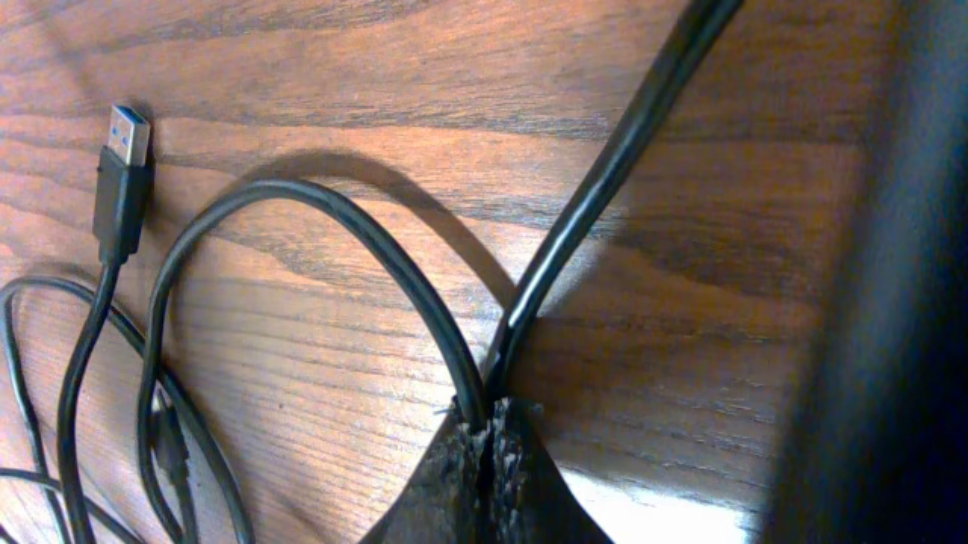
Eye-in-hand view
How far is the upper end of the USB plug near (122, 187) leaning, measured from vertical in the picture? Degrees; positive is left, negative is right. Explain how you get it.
Ends: upper (130, 108); lower (115, 264)
Result: -5
